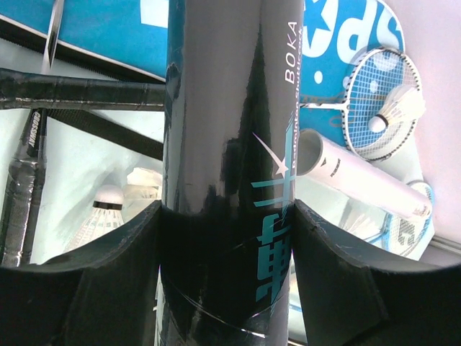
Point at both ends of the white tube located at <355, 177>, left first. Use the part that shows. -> <293, 144> and <428, 216>
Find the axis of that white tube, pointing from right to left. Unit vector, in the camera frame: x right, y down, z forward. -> (-0.77, -0.27, -0.58)
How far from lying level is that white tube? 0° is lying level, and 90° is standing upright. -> 0 deg
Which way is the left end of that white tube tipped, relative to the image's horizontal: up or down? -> Up
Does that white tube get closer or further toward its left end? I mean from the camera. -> Closer
